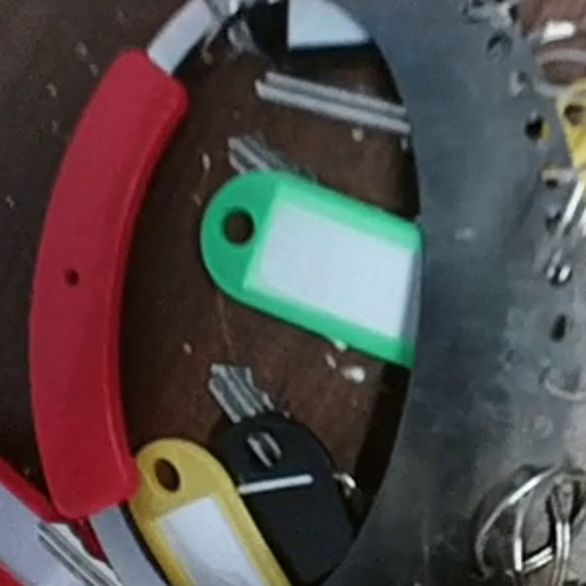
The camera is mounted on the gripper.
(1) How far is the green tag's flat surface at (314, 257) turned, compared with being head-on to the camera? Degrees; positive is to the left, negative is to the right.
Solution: 12
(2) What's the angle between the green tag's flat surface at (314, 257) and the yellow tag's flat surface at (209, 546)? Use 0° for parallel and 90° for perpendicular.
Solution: 5°
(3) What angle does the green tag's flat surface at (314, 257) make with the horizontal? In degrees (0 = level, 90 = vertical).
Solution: 7°
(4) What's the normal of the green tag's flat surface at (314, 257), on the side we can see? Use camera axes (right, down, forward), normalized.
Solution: [-0.24, 0.04, -0.97]
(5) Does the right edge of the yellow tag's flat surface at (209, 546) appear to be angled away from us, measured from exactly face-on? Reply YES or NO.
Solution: NO
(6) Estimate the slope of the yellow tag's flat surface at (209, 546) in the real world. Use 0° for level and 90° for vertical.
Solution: 2°
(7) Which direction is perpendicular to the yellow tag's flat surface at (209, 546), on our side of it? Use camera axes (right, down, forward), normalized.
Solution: [-0.19, -0.03, -0.98]
